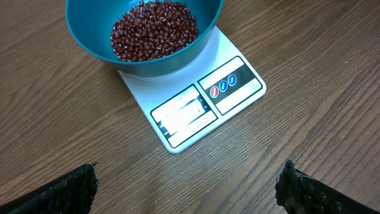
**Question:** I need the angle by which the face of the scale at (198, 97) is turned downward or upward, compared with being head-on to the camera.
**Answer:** up by 17°

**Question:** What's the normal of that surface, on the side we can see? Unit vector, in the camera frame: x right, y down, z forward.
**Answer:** (-0.03, -0.25, -0.97)

